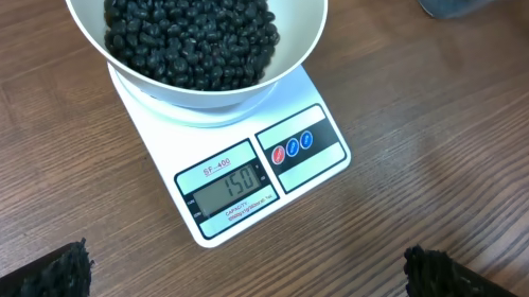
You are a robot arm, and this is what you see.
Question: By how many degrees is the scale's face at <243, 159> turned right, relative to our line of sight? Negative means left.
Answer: 14

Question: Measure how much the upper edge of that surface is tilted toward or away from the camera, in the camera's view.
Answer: 8° away from the camera

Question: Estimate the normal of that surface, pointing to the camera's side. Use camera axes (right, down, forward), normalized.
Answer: (0.29, -0.16, -0.94)

